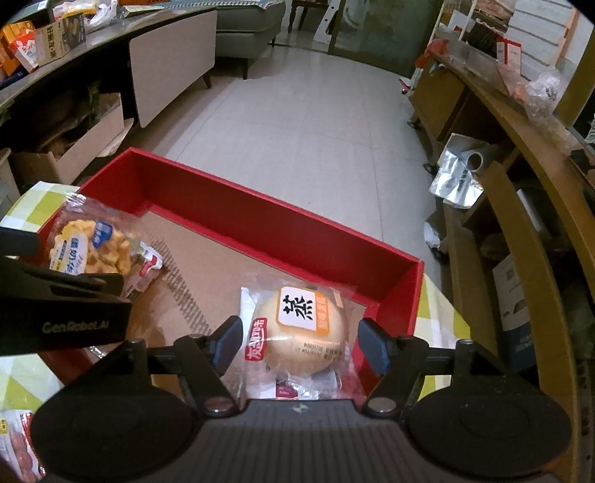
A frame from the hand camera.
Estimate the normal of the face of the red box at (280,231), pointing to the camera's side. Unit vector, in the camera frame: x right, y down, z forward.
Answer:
[-0.37, 0.67, -0.65]
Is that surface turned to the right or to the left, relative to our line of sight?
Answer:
left
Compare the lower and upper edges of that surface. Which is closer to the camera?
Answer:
upper
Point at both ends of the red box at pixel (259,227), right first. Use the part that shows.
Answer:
(428,299) and (91,161)
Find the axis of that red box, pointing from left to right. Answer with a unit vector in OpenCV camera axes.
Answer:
[0.92, 0.38, -0.10]
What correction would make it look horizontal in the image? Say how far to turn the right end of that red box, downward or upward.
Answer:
turn it up by 22 deg
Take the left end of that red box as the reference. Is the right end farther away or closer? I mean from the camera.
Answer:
closer
